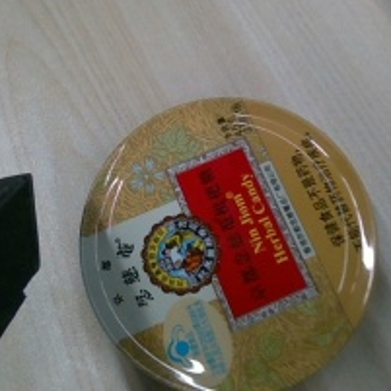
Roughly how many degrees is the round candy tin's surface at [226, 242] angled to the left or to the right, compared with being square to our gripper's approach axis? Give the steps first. Normal (right, down, forward): (-0.04, -0.19, -0.98)
Fingers: (0.00, -0.39, 0.92)
Result: Left by 3°
